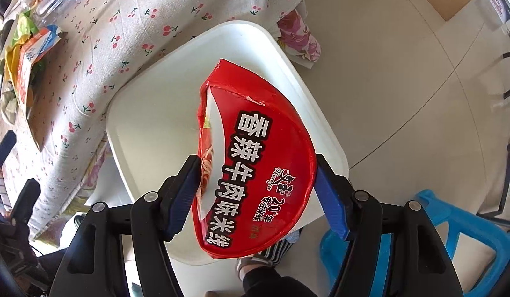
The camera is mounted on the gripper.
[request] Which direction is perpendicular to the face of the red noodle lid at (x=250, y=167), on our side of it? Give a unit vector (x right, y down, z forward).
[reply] (0.02, 0.31, -0.95)
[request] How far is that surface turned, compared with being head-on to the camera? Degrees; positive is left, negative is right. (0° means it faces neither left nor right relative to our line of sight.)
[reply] 0
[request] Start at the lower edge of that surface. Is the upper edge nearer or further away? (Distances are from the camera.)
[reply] nearer
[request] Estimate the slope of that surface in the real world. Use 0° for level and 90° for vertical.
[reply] 16 deg
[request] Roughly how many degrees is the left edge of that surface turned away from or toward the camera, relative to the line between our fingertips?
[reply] toward the camera by 2 deg
